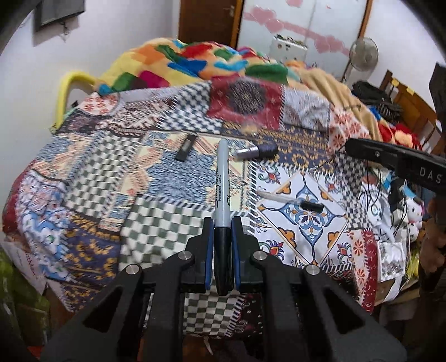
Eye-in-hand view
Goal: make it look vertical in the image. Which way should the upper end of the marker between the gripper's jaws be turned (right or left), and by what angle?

turn it 1 degree right

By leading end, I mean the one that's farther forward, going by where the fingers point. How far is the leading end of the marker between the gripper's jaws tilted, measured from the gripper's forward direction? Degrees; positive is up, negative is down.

40

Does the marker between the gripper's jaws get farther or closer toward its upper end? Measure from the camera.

farther

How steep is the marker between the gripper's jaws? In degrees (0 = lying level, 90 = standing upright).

1 degree

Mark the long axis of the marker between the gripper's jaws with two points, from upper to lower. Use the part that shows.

(222,139) and (223,295)

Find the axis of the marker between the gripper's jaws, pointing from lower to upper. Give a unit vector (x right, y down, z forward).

[-0.01, -0.82, 0.57]

